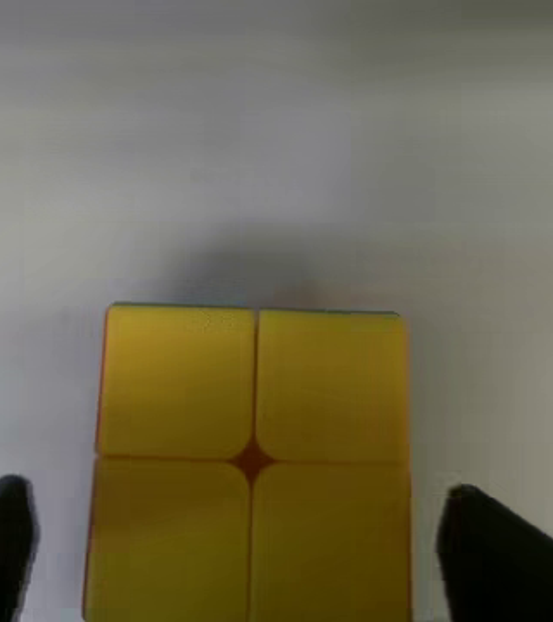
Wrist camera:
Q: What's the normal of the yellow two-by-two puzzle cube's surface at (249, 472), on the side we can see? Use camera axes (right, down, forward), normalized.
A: [0.11, -0.24, -0.96]
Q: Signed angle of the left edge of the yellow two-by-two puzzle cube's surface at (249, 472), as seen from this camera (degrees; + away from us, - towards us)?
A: -4
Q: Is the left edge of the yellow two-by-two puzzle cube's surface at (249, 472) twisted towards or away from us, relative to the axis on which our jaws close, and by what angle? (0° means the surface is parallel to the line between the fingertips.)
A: 2° towards us.
